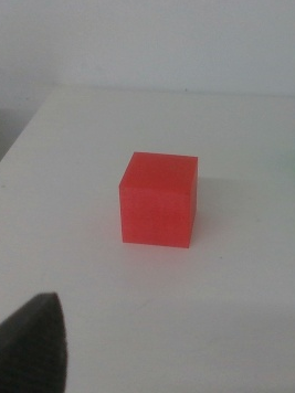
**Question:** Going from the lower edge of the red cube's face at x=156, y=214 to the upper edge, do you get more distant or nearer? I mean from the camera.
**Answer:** nearer

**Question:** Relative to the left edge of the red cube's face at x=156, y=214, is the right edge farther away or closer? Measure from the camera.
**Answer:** closer

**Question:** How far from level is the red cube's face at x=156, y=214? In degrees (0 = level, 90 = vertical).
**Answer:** 88 degrees

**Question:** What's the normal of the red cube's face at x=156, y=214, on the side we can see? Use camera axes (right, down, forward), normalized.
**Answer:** [-0.18, 0.57, -0.80]

